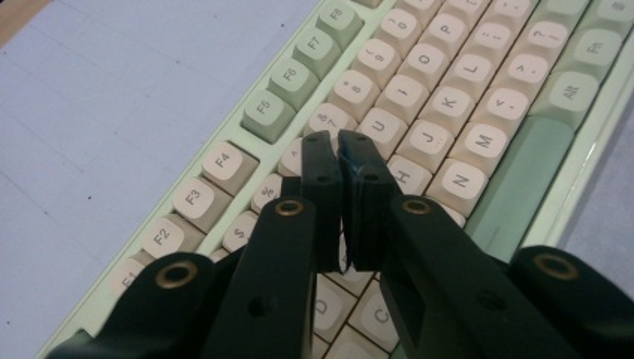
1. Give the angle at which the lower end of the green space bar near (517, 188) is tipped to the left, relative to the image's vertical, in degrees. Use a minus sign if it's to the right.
28
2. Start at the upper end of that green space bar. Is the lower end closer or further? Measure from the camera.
closer
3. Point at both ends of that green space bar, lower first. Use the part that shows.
(483, 251) and (553, 119)
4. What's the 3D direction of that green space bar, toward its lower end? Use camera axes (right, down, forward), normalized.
(-0.56, 0.80, -0.21)
